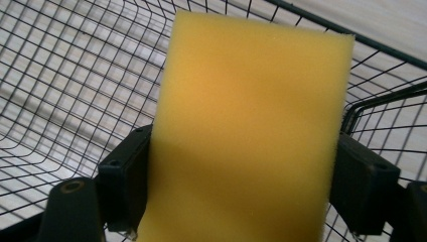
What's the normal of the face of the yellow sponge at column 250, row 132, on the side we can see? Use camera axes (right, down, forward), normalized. (-0.07, 0.02, -1.00)
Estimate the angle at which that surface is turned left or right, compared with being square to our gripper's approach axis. 5° left.
